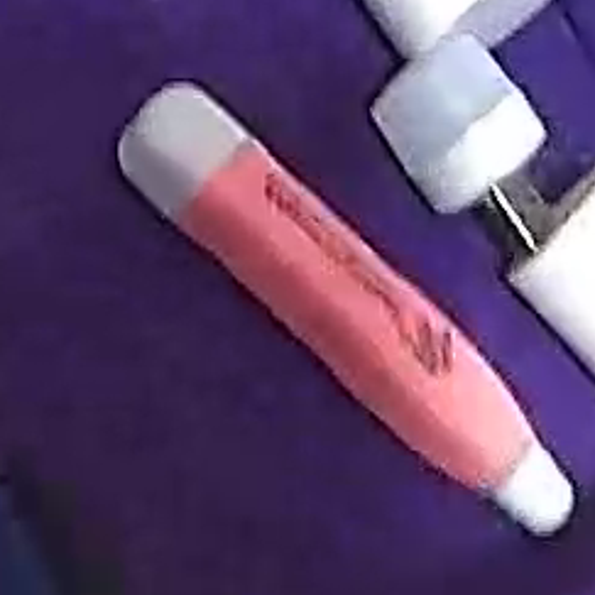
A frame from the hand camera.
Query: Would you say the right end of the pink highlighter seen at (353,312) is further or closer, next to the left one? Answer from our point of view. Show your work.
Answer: Ends: right (560,517); left (137,112)
Axis, left to right (right, down, forward): (0.73, 0.67, 0.15)
Result: Further
